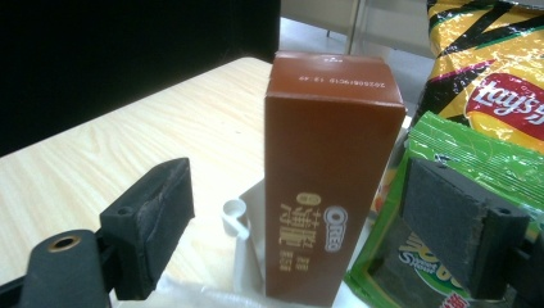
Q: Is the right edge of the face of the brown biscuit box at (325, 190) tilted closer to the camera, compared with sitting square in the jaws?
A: yes
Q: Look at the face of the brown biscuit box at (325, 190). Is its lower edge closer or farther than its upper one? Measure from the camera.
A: farther
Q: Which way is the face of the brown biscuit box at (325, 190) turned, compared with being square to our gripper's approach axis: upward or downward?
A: downward
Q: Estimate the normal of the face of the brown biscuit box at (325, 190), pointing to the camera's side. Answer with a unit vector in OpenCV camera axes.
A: [-0.16, 0.62, -0.77]
